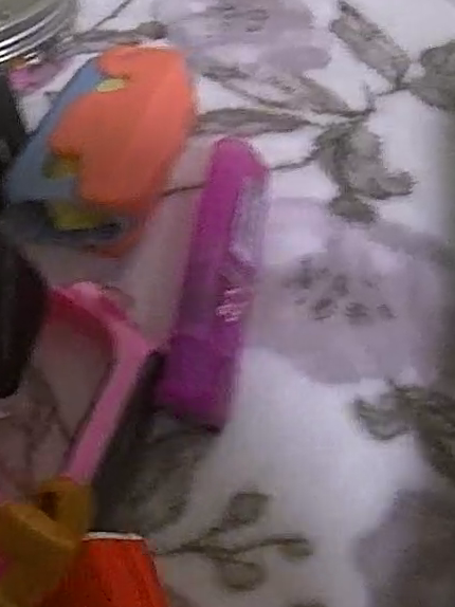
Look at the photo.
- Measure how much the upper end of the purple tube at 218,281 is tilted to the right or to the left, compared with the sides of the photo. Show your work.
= Ends: upper 244,139; lower 190,425
Result: To the right by 11°
